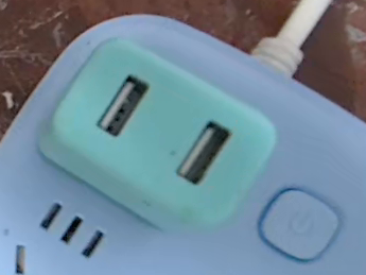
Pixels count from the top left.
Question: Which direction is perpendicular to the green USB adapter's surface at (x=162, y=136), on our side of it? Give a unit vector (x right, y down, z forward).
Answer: [0.22, -0.10, -0.97]

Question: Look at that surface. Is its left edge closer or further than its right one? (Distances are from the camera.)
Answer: closer

